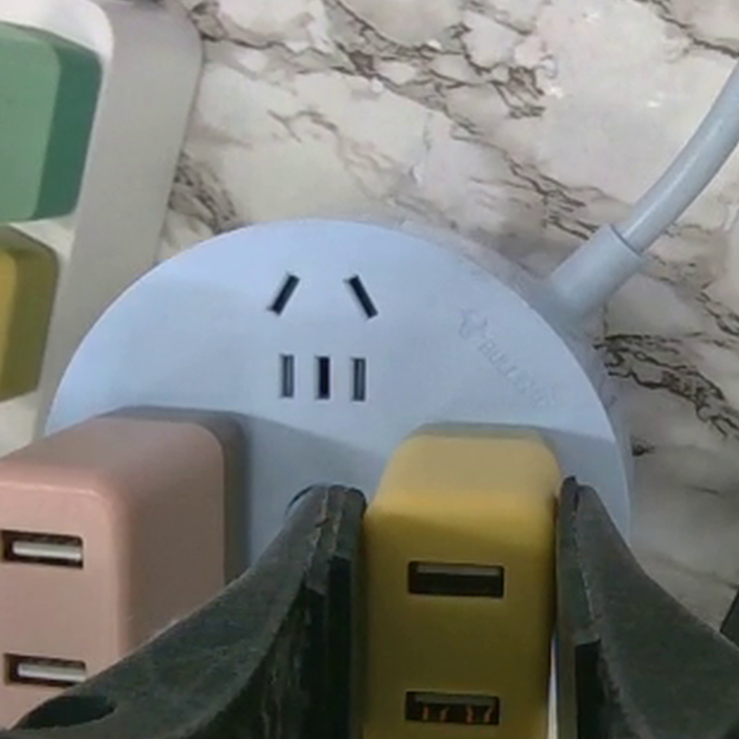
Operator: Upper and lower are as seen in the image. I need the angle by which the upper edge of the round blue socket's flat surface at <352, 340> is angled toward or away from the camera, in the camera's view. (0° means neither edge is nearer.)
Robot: Toward by 9°.
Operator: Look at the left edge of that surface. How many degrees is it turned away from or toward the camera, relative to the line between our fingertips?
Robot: Away by 7°.
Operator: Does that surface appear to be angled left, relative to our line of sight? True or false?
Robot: True.
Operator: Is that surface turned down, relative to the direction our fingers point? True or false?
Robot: False.
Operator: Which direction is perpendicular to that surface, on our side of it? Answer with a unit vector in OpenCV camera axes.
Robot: [-0.25, 0.17, -0.95]
